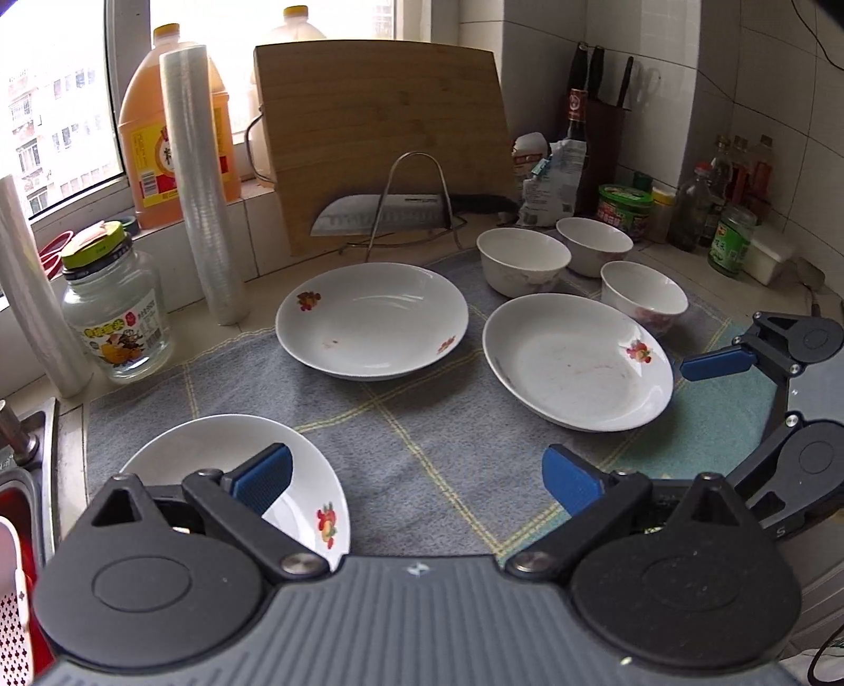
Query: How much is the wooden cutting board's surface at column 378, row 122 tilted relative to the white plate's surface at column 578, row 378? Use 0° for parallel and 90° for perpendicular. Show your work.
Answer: Normal (right, down, forward): x=0.57, y=0.24, z=-0.79
Other normal: x=0.02, y=-0.76, z=-0.65
Result: 70°
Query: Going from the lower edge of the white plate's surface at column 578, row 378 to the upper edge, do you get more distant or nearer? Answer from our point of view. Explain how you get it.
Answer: Normal (right, down, forward): x=0.02, y=-0.76, z=-0.65
Result: More distant
